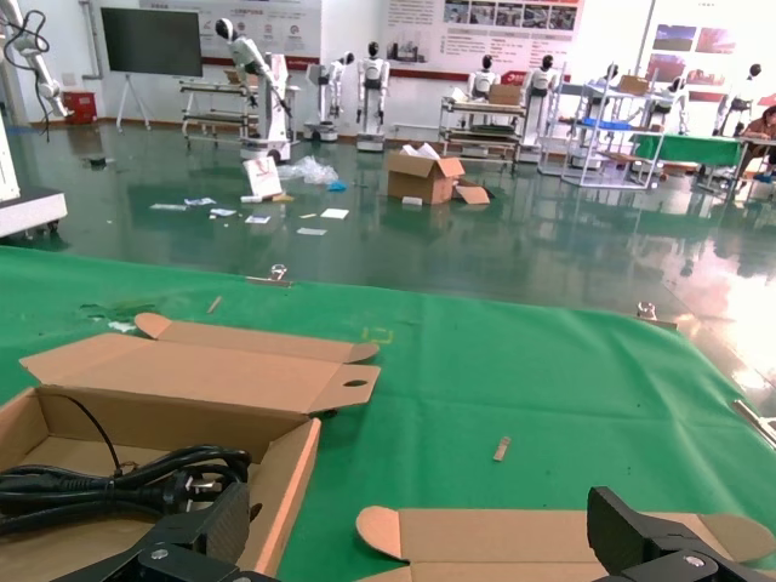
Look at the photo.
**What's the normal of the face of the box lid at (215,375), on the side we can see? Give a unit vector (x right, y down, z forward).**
[0.10, -0.99, -0.11]

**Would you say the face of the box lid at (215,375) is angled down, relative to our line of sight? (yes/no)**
No

